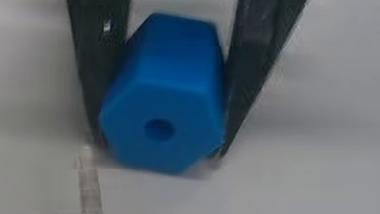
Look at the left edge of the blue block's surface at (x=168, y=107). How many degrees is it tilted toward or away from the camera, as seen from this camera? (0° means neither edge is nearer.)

7° away from the camera

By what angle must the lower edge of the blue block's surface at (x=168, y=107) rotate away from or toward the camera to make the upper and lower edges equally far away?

turn it 36° toward the camera

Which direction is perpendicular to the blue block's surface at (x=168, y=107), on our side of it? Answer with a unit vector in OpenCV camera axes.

(-0.07, 0.59, -0.81)

